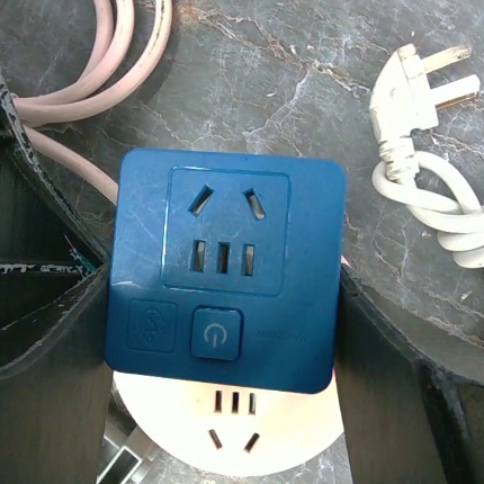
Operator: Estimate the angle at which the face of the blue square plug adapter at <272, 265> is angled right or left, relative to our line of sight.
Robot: 0°.
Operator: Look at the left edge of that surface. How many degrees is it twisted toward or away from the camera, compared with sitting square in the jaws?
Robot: Away by 5°.
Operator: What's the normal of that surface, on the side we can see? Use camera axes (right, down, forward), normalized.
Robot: x=-0.07, y=-0.03, z=-1.00
